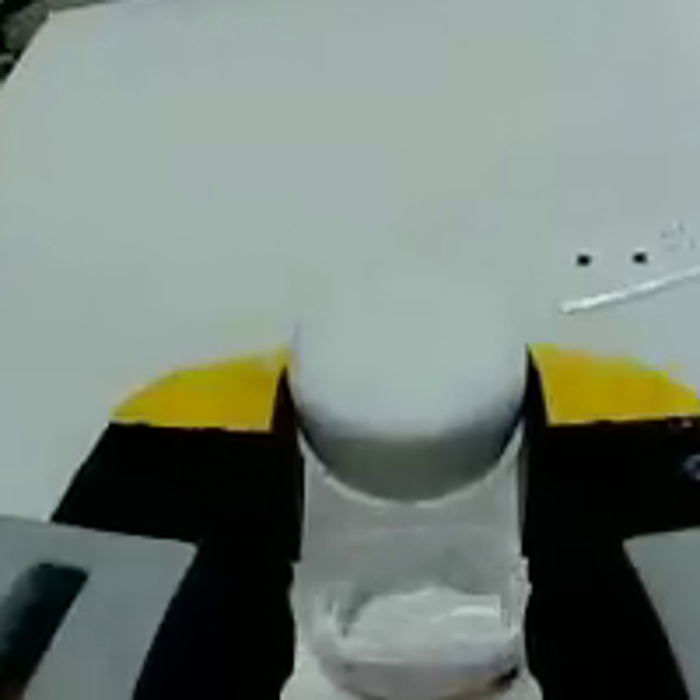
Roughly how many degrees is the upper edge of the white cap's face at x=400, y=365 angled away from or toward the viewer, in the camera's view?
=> Away by 35°.
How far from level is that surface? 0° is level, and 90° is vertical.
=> 4°.
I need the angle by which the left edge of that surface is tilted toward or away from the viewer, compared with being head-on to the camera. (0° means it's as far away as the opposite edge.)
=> Away by 7°.
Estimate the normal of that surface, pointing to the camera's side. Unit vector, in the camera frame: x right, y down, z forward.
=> x=-0.15, y=-0.58, z=-0.80
